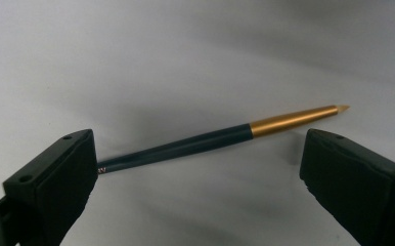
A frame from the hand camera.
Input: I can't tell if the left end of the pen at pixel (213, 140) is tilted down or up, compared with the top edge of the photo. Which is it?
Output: Down
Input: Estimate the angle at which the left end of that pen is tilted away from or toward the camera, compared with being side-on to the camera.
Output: Away by 5 deg
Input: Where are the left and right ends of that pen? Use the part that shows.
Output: (98, 169) and (347, 105)
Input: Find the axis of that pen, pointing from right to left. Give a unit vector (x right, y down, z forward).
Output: [-0.96, 0.26, 0.12]
